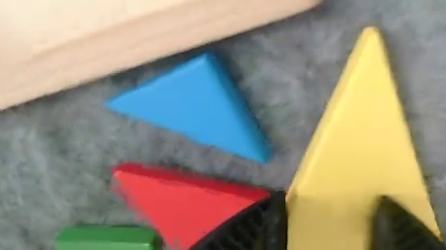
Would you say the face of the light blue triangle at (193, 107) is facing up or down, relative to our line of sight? Down.
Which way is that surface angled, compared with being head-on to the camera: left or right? Left.
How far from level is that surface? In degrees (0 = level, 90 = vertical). 3°.
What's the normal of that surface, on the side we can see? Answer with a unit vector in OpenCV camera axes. [-0.30, 0.49, -0.82]
